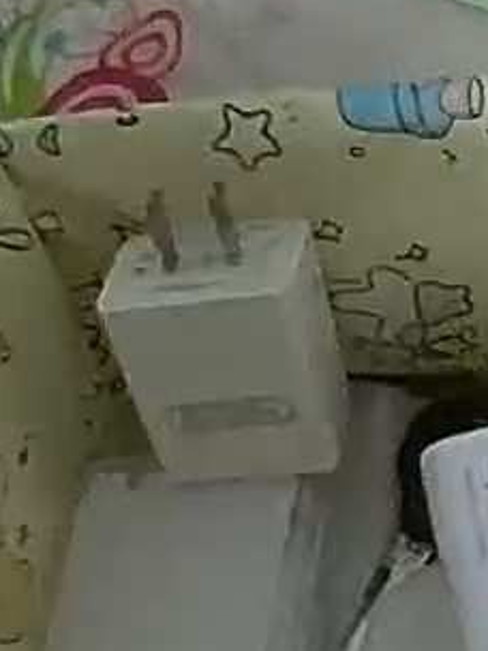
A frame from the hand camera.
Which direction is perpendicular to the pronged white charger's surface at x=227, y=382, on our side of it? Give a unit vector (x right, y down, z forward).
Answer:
(-0.17, 0.60, -0.78)
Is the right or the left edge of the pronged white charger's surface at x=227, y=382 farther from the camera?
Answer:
The left edge.
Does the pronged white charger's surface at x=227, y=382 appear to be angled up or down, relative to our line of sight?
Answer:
Down.
